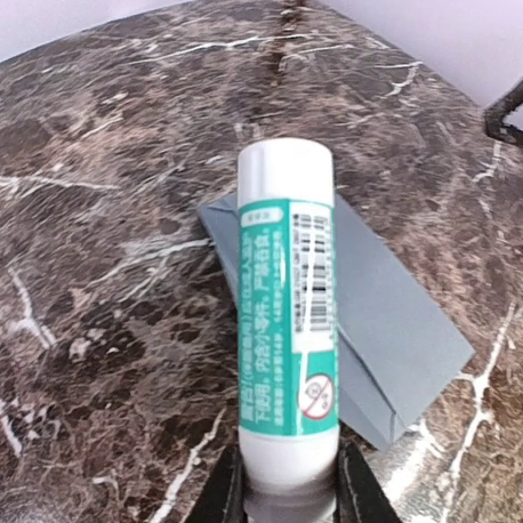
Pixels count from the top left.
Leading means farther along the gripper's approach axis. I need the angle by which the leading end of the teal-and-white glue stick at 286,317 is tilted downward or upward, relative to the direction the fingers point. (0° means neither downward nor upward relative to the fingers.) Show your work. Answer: Ends: upper 281,138; lower 291,496
Axis, lower to upper (right, down, forward): x=-0.02, y=-0.99, z=0.13
Fingers: x=0.05, y=-0.43, z=0.90
Result: up by 57 degrees
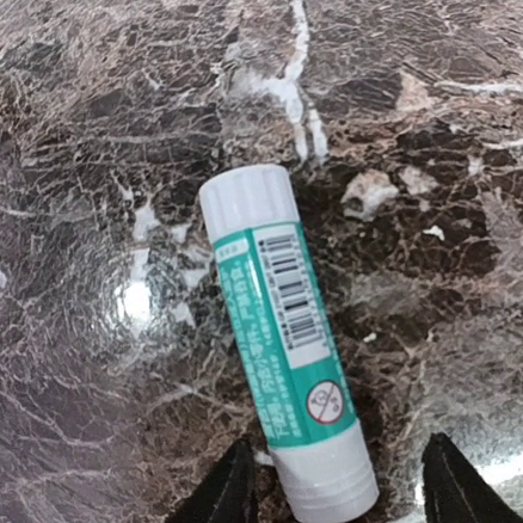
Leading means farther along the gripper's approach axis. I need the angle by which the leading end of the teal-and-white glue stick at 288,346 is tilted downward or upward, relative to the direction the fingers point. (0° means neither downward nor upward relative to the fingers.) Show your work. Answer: Ends: upper 239,168; lower 346,520
Axis, lower to upper (right, down, forward): x=-0.27, y=-0.96, z=0.09
Fingers: x=0.16, y=-0.46, z=0.88
Result: up by 60 degrees
